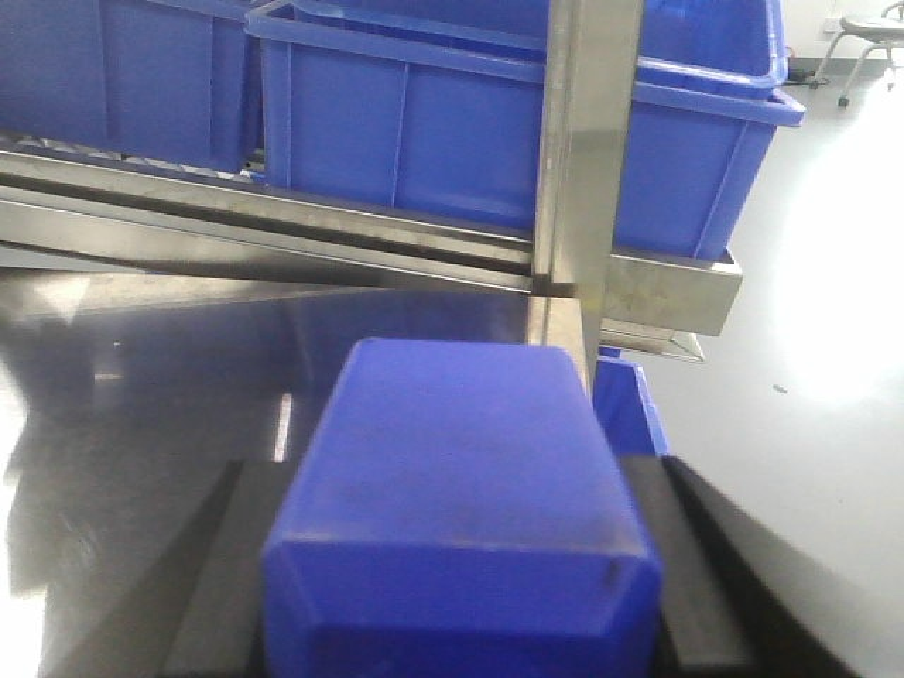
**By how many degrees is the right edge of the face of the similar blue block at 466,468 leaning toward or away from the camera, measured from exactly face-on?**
1 degree toward the camera

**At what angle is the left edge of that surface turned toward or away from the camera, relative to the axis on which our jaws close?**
2 degrees away from the camera

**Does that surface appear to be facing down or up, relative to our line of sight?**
up

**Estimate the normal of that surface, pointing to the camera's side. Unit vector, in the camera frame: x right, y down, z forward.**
(-0.02, -0.93, -0.37)

